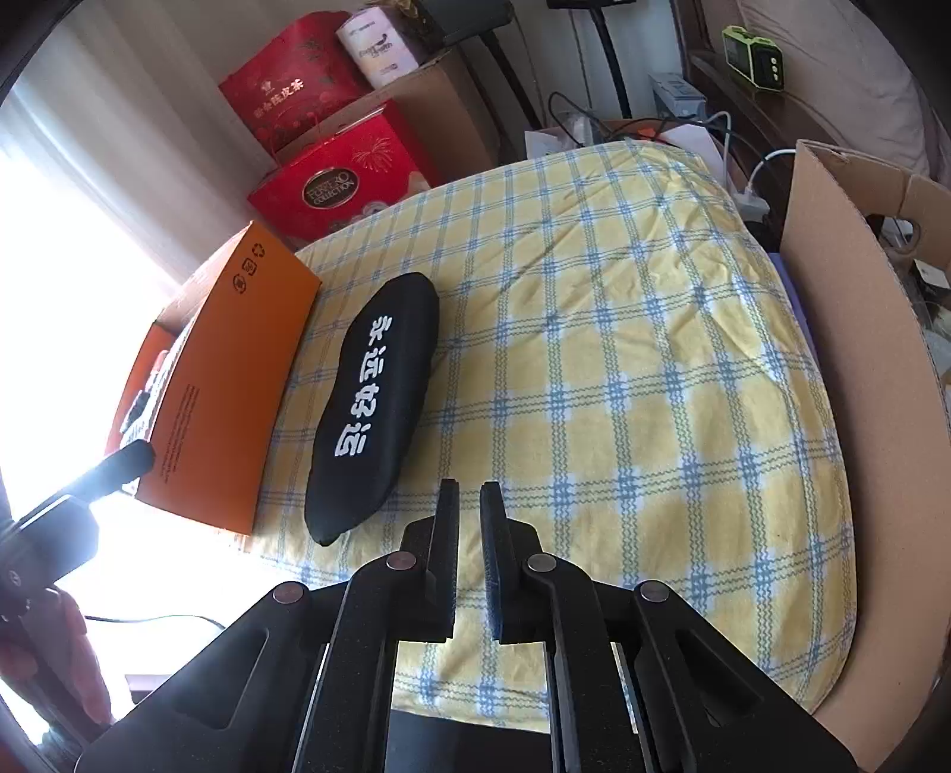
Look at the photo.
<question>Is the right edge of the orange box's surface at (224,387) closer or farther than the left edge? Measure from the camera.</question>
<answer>Farther</answer>
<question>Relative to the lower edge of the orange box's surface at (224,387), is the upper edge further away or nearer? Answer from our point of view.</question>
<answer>Further away</answer>
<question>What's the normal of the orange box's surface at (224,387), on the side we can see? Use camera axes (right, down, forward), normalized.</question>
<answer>(0.92, -0.14, -0.37)</answer>
